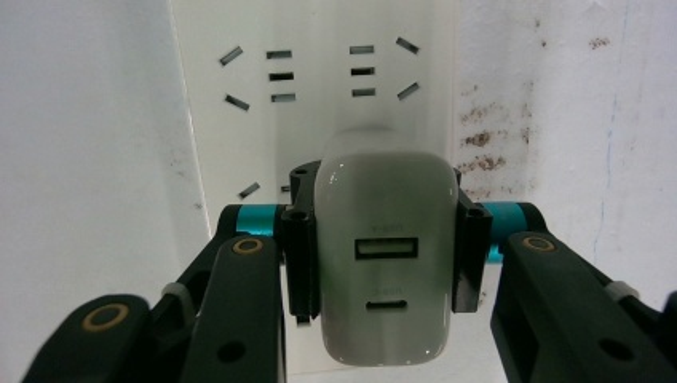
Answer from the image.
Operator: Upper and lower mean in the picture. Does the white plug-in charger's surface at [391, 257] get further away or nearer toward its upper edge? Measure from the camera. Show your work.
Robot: Normal (right, down, forward): x=0.03, y=0.21, z=-0.98
Result: nearer
